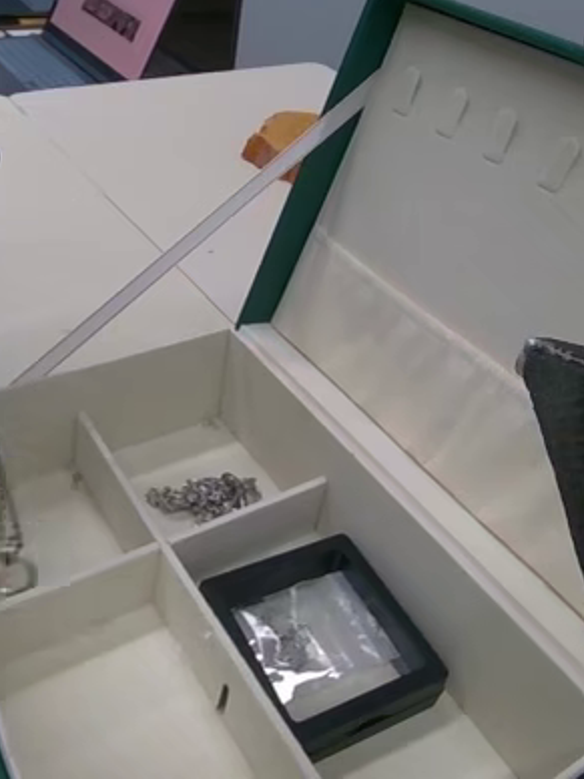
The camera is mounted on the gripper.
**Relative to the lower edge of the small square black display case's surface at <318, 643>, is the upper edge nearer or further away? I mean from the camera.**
Further away.

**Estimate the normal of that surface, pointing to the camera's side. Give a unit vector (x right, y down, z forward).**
[0.09, -0.72, -0.68]

